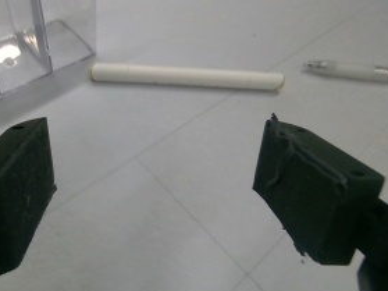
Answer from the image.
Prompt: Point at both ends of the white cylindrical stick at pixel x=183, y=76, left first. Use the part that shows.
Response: x=91, y=71 and x=283, y=82

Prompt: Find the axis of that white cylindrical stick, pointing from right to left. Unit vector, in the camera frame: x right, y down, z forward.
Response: x=-0.97, y=-0.05, z=-0.24

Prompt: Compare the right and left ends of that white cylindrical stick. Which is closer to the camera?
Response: left

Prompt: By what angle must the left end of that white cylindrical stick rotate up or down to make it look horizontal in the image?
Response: turn it 3 degrees down

